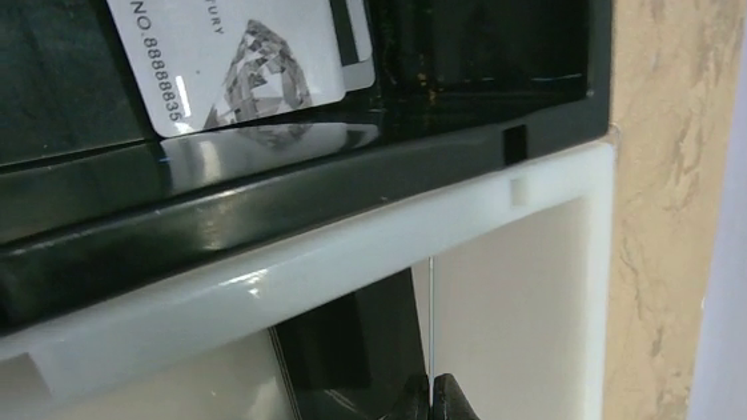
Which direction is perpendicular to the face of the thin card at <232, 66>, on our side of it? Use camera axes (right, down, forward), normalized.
[0.56, 0.11, -0.82]
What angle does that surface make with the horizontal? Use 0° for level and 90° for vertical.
1 deg
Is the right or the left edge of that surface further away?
right
